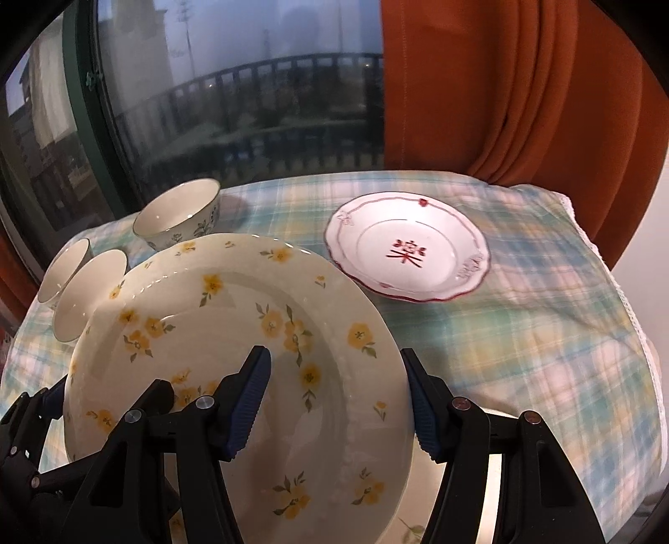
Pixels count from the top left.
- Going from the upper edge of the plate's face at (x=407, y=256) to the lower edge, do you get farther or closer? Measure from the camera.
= closer
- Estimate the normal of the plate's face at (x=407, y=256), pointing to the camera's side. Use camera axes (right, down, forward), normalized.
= (-0.06, -0.66, -0.75)
